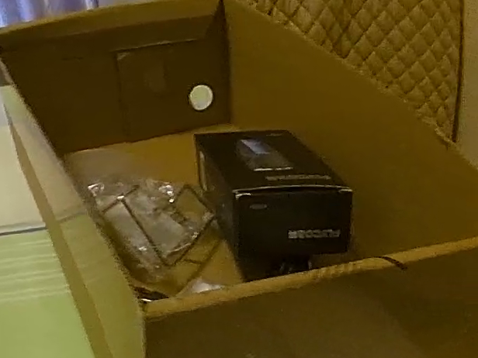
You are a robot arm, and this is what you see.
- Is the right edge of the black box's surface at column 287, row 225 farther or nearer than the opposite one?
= Farther.
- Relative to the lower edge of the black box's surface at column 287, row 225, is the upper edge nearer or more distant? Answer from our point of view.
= Nearer.
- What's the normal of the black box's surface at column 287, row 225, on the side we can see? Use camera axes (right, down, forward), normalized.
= [0.26, 0.32, -0.91]
